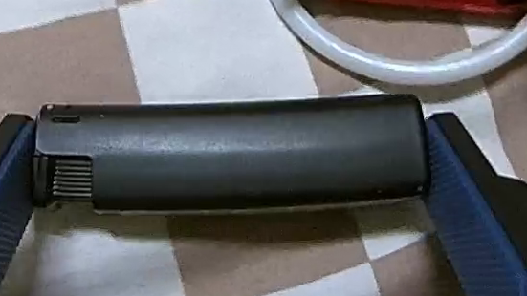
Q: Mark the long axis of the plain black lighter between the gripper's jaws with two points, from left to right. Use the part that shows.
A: (32, 154) and (428, 149)
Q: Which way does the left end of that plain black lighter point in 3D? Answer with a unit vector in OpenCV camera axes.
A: x=-1.00, y=0.02, z=-0.04
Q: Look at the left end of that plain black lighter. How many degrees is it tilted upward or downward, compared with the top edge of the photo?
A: 1 degree down
